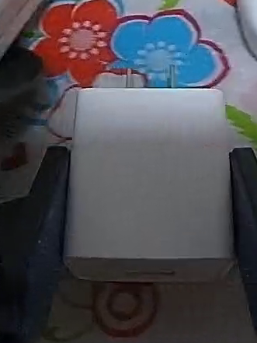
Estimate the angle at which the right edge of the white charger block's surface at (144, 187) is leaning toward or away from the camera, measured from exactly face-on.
toward by 2 degrees
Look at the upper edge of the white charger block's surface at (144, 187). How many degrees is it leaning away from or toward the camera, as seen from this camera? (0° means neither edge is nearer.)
away by 20 degrees
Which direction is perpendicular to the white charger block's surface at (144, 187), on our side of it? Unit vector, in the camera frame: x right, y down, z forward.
[-0.07, -0.37, -0.93]
